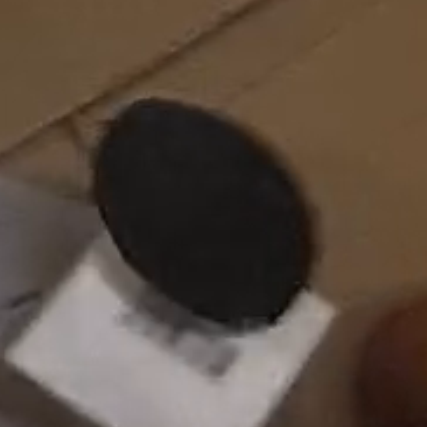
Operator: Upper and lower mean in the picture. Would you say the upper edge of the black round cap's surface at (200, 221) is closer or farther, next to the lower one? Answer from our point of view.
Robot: Farther
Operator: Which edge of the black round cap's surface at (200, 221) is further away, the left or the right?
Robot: Right
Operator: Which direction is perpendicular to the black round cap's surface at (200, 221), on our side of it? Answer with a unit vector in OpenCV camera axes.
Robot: (0.28, -0.38, -0.88)
